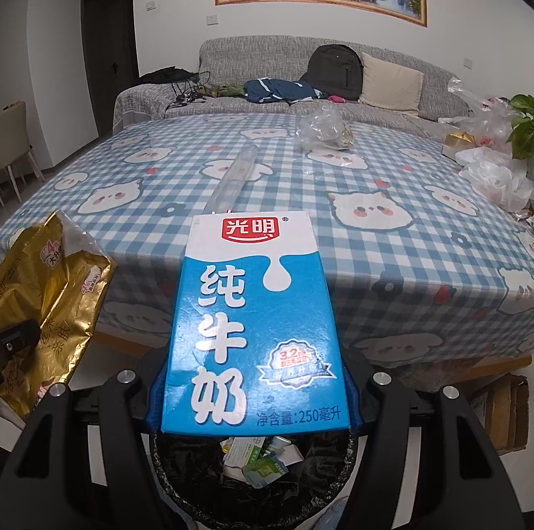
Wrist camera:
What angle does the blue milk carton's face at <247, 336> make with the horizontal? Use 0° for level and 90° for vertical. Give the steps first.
Normal (right, down, forward): x=0.00, y=-0.65, z=-0.76
Up: x=0.01, y=-0.70, z=-0.72
Result: 4 deg.
